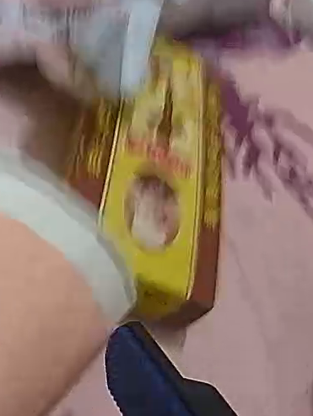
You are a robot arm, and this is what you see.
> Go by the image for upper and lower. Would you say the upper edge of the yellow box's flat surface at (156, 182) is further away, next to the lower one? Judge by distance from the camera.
Yep
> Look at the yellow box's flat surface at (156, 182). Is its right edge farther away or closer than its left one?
Farther away
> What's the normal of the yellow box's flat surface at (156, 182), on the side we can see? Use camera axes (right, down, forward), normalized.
x=0.46, y=-0.54, z=-0.71
